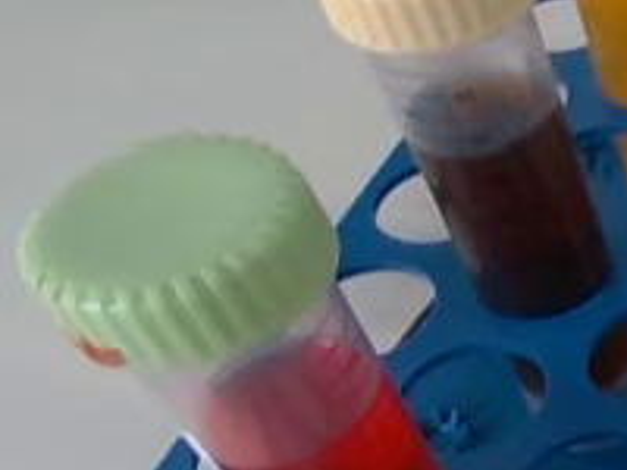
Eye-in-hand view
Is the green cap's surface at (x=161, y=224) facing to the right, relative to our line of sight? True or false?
false

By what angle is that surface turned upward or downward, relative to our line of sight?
47 degrees upward

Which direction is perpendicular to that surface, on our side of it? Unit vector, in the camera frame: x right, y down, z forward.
x=-0.29, y=-0.68, z=-0.67

